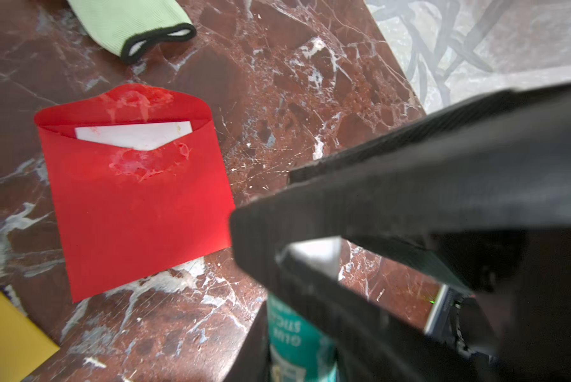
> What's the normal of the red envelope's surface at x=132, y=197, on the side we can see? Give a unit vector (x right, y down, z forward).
[0.43, -0.19, -0.88]
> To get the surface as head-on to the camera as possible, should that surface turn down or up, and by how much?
Turn it 10 degrees down
